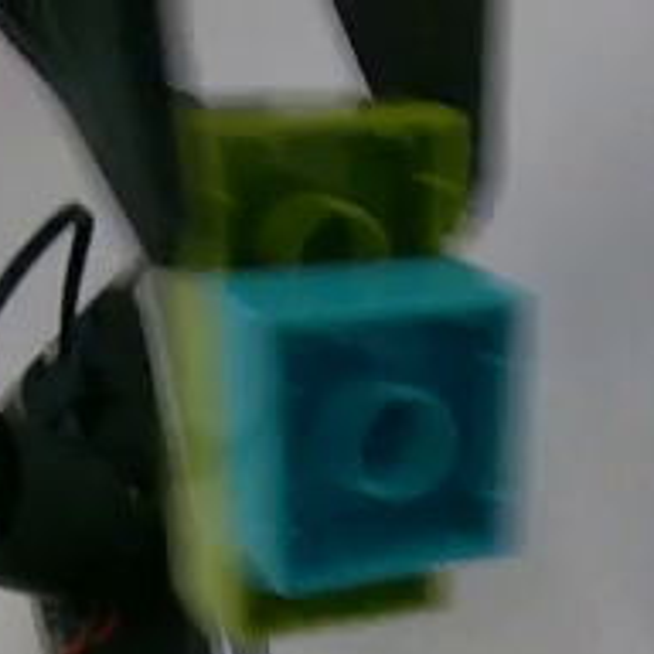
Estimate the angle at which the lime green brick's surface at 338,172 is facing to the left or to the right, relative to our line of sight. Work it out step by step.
Normal (right, down, forward): (0.33, 0.18, -0.92)
Result: Right by 20°.
